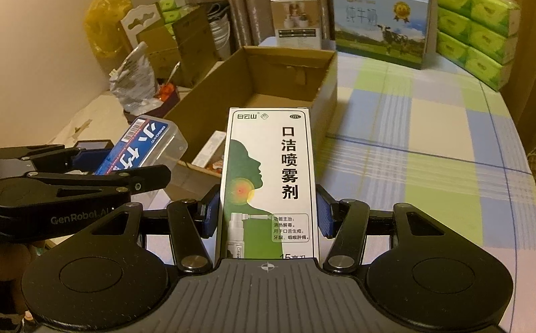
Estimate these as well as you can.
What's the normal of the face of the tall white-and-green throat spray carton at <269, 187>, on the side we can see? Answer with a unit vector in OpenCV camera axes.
(-0.03, -0.45, -0.89)

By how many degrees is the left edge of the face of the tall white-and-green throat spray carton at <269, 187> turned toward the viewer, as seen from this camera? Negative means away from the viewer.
-2

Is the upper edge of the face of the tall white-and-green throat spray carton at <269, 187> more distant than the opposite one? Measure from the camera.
yes

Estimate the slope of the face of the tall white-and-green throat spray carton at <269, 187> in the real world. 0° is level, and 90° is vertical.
16 degrees

